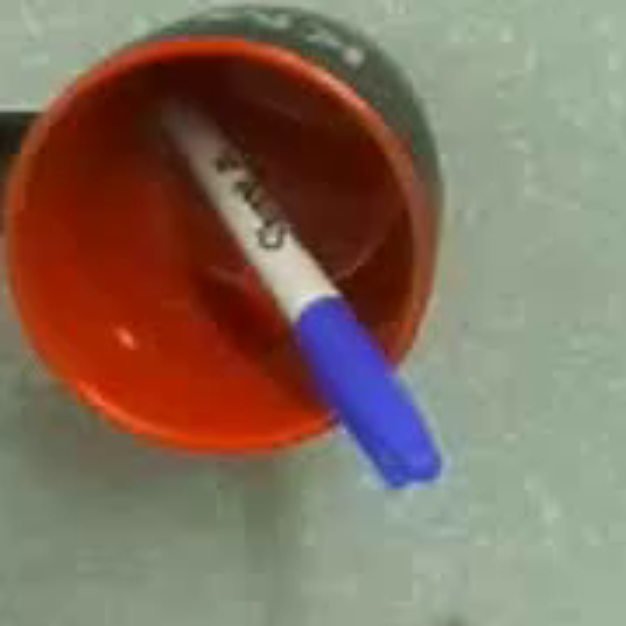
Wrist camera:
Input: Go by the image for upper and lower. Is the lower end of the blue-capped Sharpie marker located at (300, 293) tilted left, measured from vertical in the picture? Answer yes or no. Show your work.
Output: Ends: lower (424, 484); upper (174, 98)
Result: No
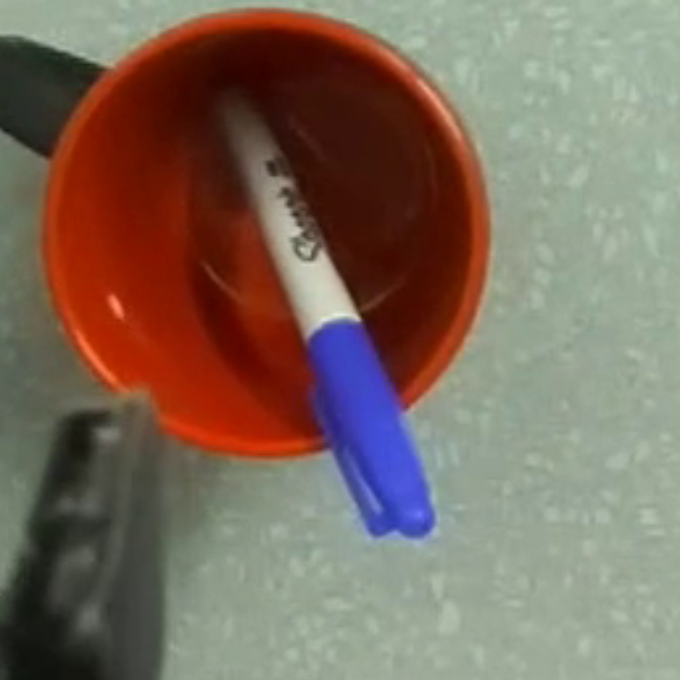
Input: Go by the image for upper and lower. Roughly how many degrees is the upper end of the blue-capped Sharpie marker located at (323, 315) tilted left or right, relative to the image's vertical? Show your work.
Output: Ends: upper (236, 91); lower (410, 542)
Result: Left by 21 deg
